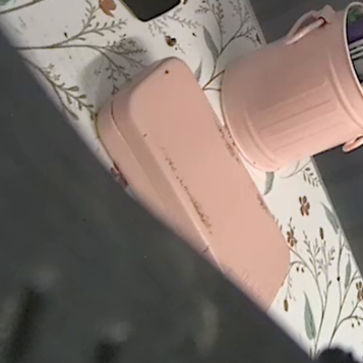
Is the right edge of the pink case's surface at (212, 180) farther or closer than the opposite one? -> Farther.
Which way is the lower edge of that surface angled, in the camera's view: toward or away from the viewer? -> Toward.
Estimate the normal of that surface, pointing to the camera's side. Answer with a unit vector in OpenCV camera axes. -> [0.70, -0.23, -0.68]
